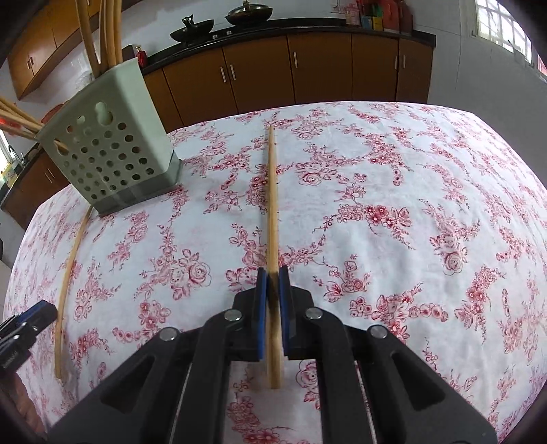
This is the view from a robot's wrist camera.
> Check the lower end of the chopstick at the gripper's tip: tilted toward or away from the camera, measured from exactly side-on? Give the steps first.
Ends: lower (274, 388); upper (272, 125)
Axis, upper to lower (right, down, forward): x=0.01, y=0.79, z=-0.62
Result: toward
